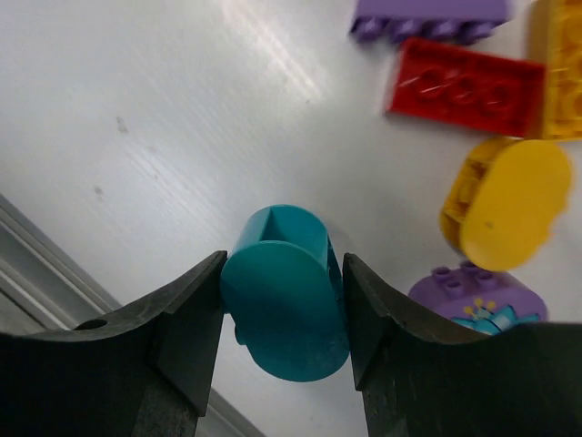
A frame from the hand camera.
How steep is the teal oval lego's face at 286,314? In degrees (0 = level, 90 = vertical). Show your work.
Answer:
Normal (right, down, forward): x=-0.14, y=0.39, z=-0.91
Up: x=-0.07, y=0.26, z=-0.96
Result: 9°
